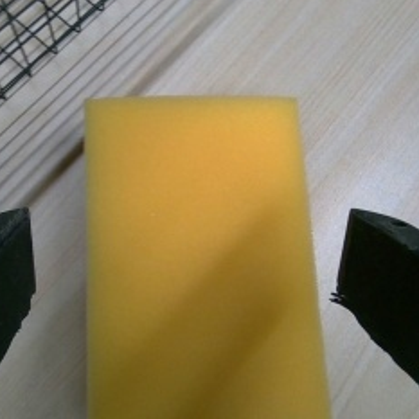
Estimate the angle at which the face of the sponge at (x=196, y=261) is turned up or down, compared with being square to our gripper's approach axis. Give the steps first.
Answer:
Normal (right, down, forward): [0.20, -0.17, -0.96]
Fingers: [-0.14, -0.32, 0.94]
Result: Up by 28°
